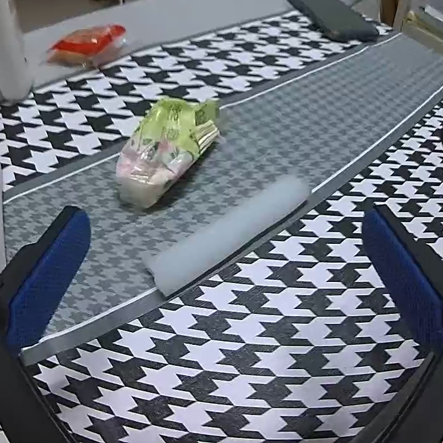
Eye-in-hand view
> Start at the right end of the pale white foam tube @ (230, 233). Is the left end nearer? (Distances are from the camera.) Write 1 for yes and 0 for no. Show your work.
Ends: left (153, 281); right (305, 180)
Axis, right to left (right, down, forward): [-0.80, 0.52, -0.31]
Result: 1
